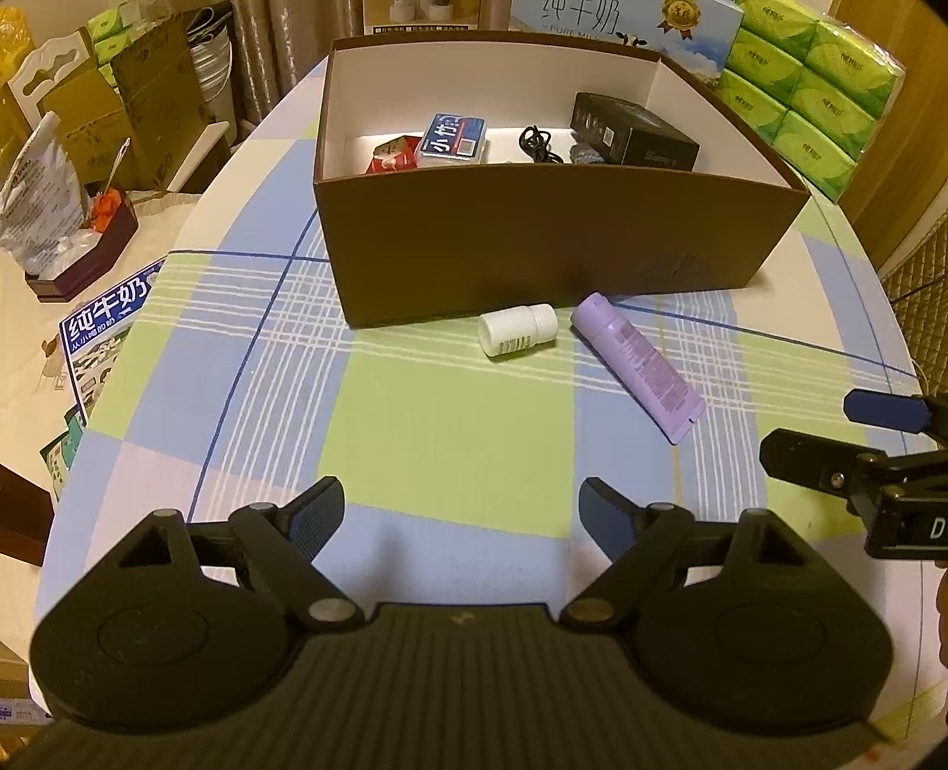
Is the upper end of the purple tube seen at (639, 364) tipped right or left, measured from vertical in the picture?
Left
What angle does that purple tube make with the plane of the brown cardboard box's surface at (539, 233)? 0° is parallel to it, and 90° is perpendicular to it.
57 degrees
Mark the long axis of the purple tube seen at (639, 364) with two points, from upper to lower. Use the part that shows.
(583, 300) and (692, 430)
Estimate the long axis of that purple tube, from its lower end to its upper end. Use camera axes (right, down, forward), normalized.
(-0.64, -0.76, 0.12)
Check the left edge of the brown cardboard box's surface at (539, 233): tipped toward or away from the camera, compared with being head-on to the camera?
Toward
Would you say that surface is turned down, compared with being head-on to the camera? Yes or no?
Yes
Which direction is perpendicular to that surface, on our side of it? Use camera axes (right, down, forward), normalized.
(0.20, 0.87, -0.45)
